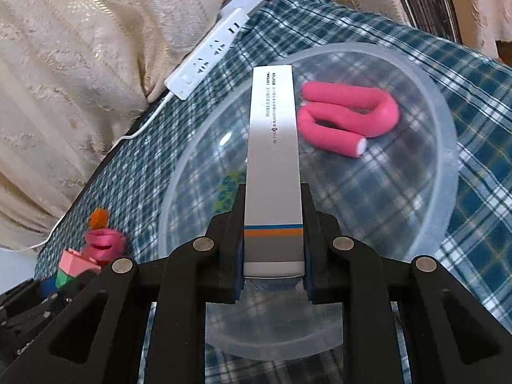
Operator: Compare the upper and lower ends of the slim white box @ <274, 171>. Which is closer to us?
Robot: lower
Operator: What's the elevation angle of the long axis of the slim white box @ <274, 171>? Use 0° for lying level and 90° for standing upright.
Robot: 3°
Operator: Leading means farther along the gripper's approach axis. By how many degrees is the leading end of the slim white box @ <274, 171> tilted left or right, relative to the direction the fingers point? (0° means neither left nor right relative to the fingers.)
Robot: 1° left
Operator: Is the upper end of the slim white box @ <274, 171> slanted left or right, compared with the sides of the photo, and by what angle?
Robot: 0°
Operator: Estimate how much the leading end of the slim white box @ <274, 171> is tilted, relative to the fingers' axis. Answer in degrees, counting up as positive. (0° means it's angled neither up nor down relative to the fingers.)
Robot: 33
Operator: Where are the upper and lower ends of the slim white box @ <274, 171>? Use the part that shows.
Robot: <274, 64> and <275, 278>
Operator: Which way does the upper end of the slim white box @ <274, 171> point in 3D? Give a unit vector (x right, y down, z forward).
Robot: (0.03, -0.89, 0.45)
